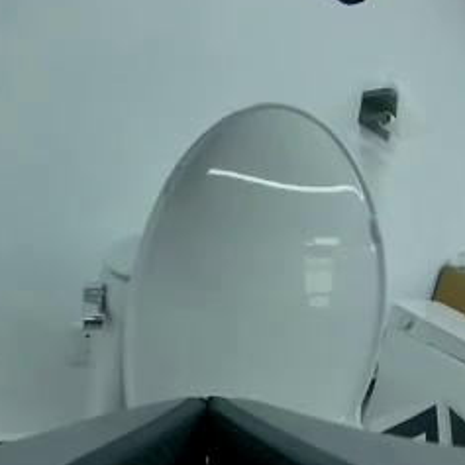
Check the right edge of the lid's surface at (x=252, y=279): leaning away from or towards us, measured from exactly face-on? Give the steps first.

Normal (right, down, forward): x=0.48, y=-0.05, z=-0.88
Result: away

